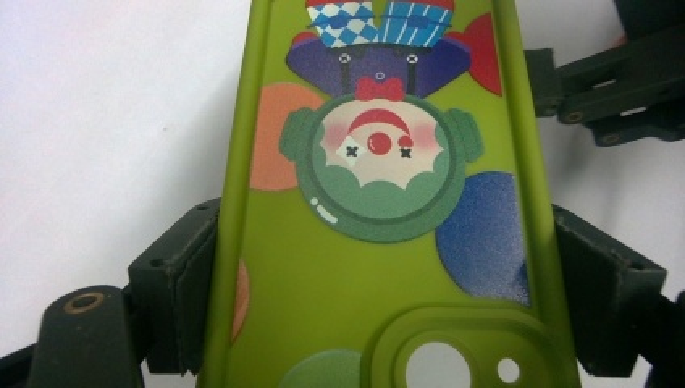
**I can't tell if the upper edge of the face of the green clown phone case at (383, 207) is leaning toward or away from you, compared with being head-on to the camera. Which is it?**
away from me

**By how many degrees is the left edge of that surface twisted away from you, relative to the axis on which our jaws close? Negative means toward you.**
1

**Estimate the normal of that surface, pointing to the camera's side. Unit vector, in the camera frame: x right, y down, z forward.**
x=-0.02, y=-0.28, z=-0.96

